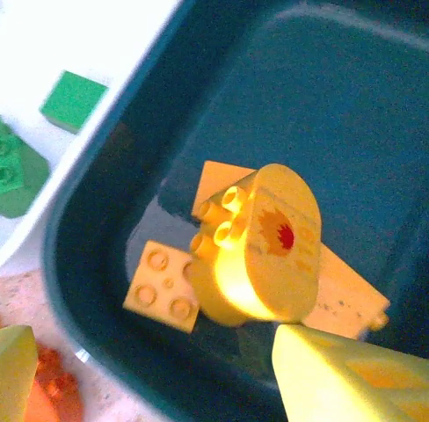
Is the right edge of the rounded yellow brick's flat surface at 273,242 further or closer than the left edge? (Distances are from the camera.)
Further
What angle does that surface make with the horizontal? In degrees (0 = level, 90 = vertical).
37°
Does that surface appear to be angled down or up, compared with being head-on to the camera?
Up
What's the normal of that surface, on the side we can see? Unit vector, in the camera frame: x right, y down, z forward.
x=0.60, y=-0.27, z=-0.76
